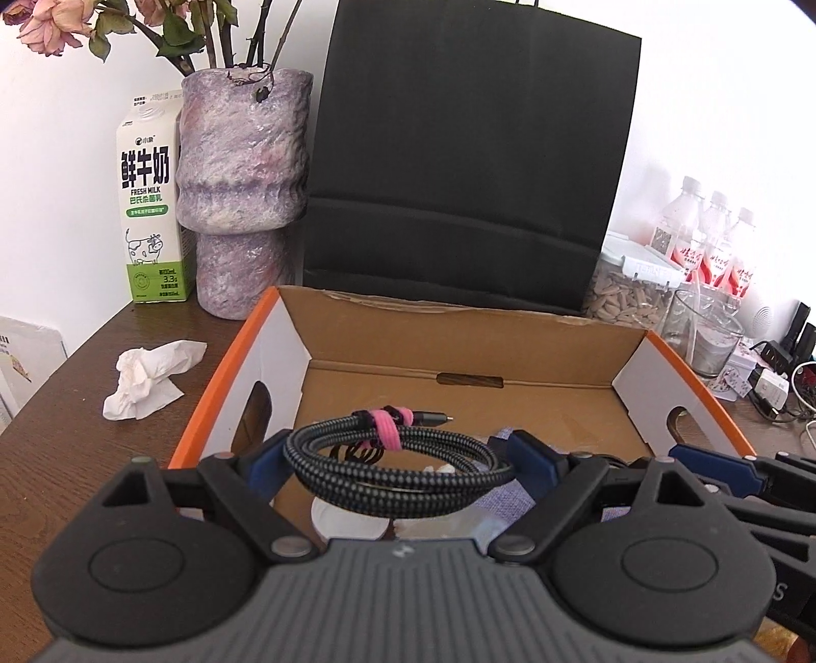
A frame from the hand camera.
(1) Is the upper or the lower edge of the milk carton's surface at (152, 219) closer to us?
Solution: The upper edge
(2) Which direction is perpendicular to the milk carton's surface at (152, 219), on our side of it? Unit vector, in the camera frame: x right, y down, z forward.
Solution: (0.23, 0.51, -0.83)
